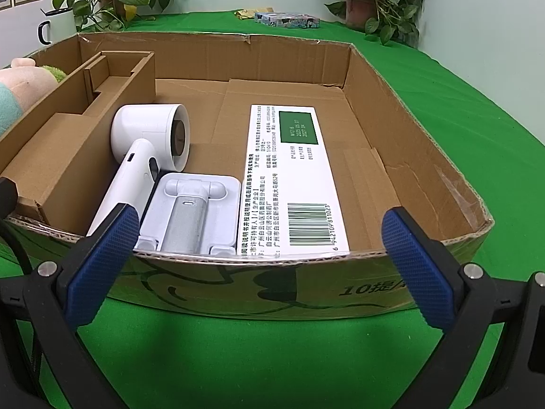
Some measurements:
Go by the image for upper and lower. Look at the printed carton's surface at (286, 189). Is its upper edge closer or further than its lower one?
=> Further.
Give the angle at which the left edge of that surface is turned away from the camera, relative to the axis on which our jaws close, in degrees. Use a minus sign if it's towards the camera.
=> -2
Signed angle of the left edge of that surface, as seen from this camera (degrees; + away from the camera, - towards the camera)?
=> -8
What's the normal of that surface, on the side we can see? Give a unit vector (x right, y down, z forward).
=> x=0.07, y=-0.66, z=-0.75
